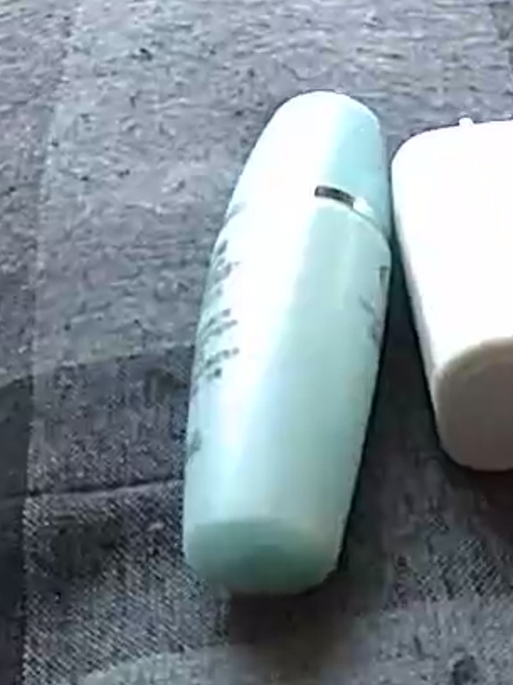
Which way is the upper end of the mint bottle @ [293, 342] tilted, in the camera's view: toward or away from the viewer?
away
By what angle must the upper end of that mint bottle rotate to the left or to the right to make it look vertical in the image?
turn it left by 9°
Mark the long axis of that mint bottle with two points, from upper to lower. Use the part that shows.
[337, 93] and [257, 596]
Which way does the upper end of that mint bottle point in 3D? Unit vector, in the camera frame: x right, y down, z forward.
[0.12, -0.79, 0.60]
